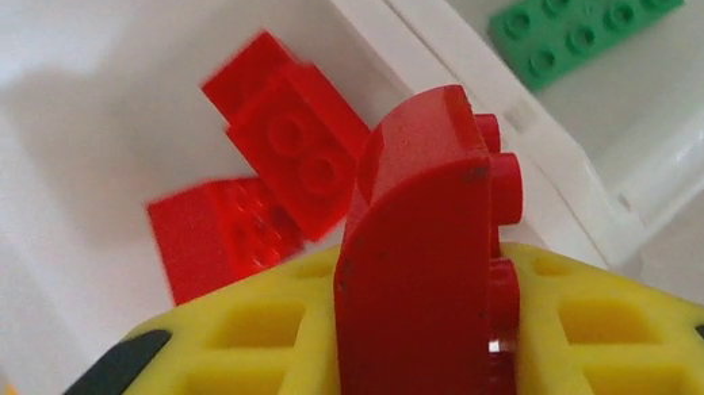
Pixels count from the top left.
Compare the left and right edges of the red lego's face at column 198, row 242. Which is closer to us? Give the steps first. Normal (right, down, forward): [-0.20, 0.08, -0.98]
Result: the right edge
